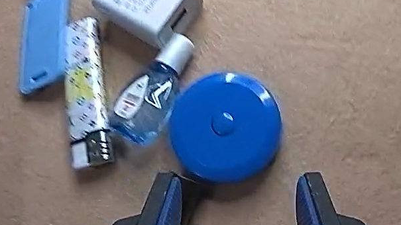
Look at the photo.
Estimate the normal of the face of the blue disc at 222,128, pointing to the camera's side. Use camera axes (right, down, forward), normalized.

[-0.21, -0.22, -0.95]

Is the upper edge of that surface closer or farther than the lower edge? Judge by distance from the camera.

farther

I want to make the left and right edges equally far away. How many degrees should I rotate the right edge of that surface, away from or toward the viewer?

turn it 9° away from the viewer

